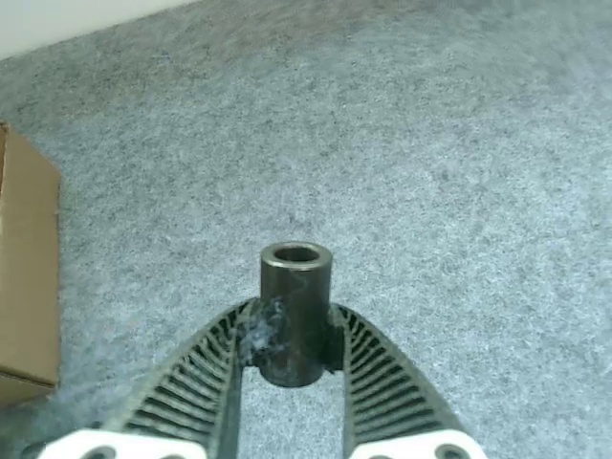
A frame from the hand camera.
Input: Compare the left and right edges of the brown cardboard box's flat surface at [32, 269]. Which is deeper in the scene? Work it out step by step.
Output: Normal (right, down, forward): x=0.95, y=-0.30, z=0.07
Result: The right edge.
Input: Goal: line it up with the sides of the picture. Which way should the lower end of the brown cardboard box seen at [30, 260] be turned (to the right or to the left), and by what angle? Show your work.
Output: Ends: lower [34, 400]; upper [28, 124]
Result: Turn it to the left by 1°.
